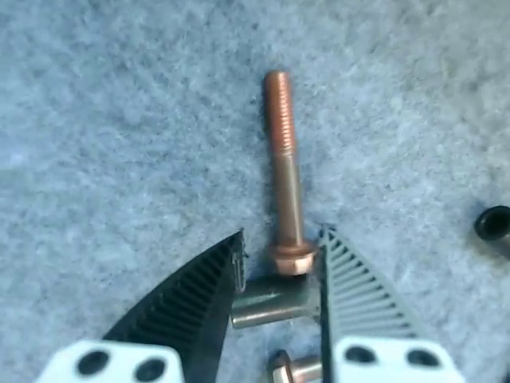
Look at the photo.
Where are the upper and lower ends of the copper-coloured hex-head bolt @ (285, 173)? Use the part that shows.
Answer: (277, 70) and (294, 274)
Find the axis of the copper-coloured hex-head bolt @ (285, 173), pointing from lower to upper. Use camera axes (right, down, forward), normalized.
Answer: [-0.09, -0.98, -0.18]
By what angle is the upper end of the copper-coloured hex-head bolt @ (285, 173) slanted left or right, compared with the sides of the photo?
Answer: left by 5°
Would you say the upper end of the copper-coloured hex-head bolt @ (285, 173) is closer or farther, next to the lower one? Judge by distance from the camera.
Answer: closer
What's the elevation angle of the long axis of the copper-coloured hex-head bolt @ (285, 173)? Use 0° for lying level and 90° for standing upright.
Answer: 3°
